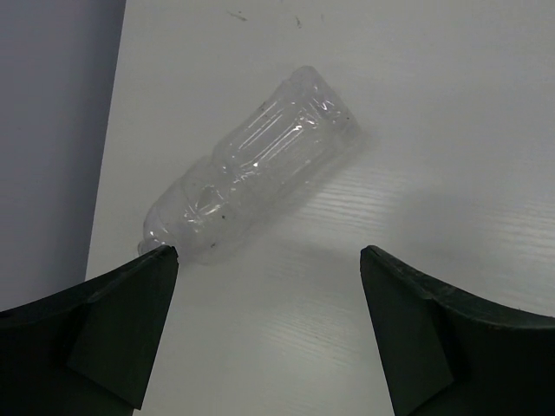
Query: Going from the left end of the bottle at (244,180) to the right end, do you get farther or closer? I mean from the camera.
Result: Closer
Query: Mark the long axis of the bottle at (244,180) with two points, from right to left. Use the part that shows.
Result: (338,96) and (150,264)
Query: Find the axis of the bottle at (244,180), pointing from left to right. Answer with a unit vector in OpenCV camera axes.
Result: [0.75, -0.63, -0.21]
